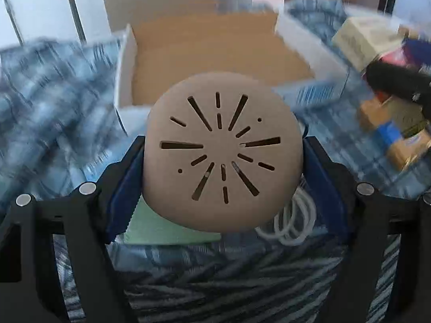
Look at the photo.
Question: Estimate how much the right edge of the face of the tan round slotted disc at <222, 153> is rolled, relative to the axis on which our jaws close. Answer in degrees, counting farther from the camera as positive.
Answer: 3

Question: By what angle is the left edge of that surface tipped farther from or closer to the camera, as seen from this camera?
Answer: 3° closer

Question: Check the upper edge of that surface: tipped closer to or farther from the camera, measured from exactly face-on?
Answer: farther

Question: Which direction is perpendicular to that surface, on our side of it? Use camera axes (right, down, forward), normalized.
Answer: x=0.02, y=-0.20, z=-0.98

